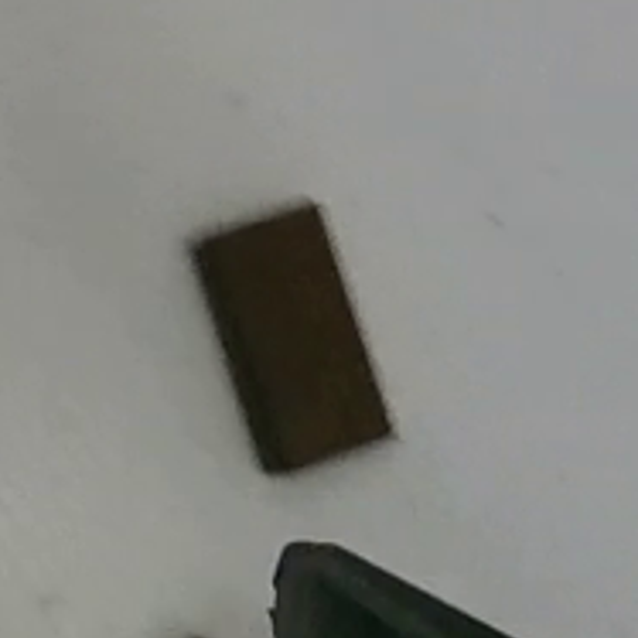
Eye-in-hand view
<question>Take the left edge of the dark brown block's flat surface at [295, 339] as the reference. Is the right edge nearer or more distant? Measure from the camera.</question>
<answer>More distant.</answer>
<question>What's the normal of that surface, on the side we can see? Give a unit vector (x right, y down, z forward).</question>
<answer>[0.46, -0.17, -0.87]</answer>
